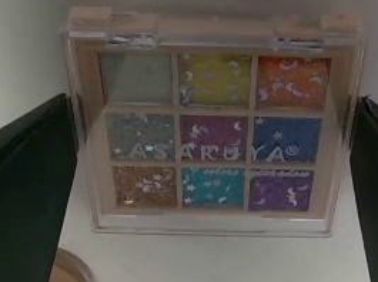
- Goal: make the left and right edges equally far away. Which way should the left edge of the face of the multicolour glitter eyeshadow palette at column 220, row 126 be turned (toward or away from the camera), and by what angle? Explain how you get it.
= Normal (right, down, forward): [-0.06, 0.63, -0.78]
Result: Turn it 1 degree toward the camera
